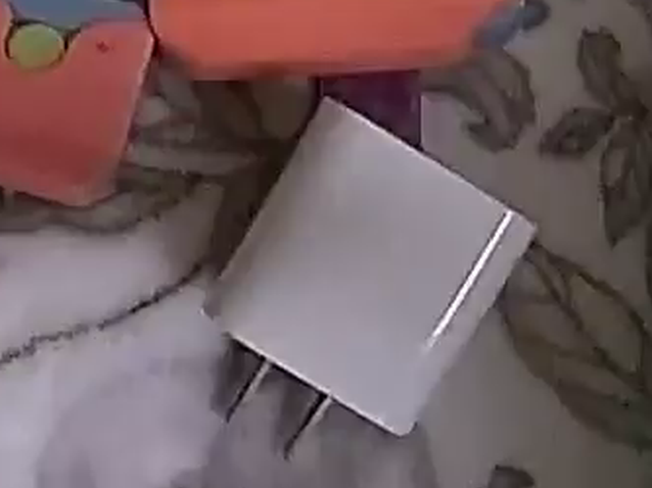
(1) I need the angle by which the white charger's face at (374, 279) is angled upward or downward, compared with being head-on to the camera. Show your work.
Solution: Normal (right, down, forward): [0.08, 0.15, -0.99]
Result: 11° down
